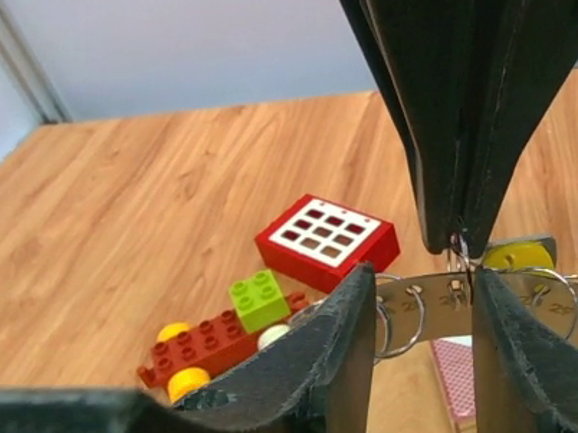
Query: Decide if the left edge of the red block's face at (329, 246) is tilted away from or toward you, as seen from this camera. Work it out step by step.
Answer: Normal (right, down, forward): x=-0.29, y=-0.75, z=-0.59
Result: Away.
